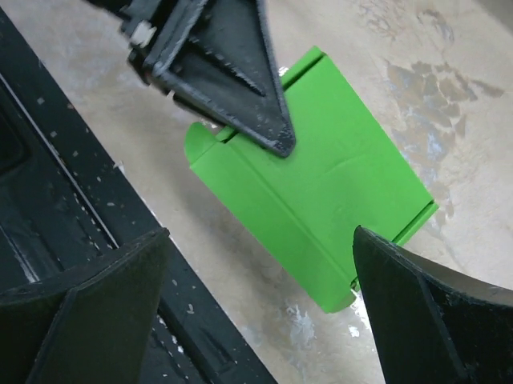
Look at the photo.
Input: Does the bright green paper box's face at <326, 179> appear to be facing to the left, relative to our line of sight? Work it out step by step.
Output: Normal (right, down, forward): (0.19, 0.06, -0.98)
Result: No
